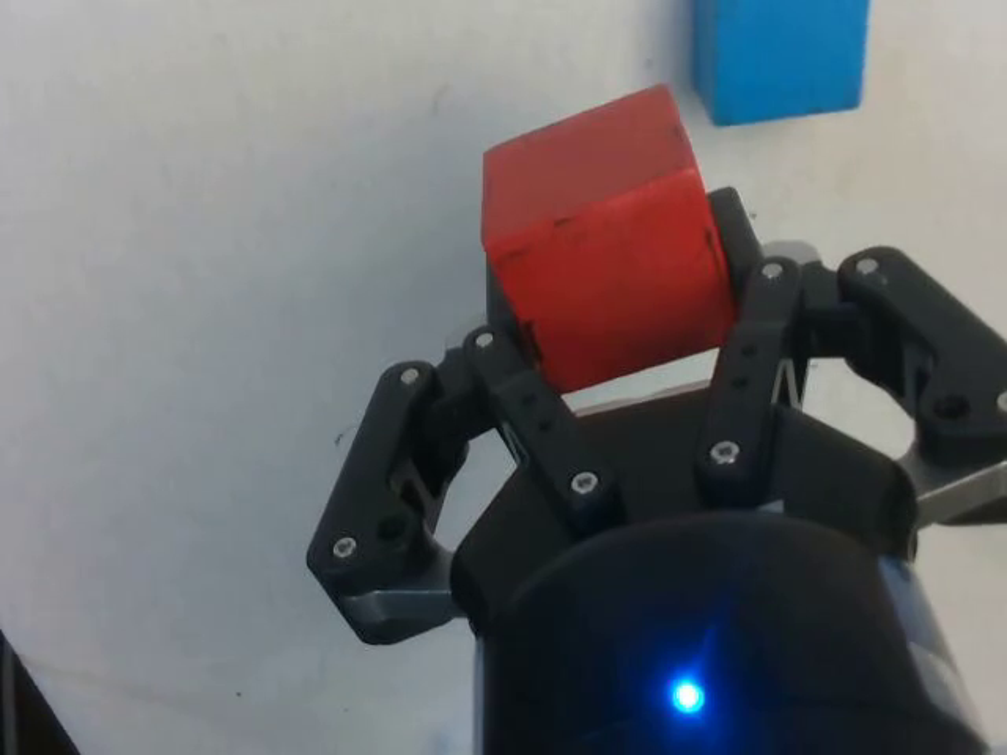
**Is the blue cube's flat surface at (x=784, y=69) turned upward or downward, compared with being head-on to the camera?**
downward

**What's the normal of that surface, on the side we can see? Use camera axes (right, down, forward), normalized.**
(-0.06, 0.60, -0.80)

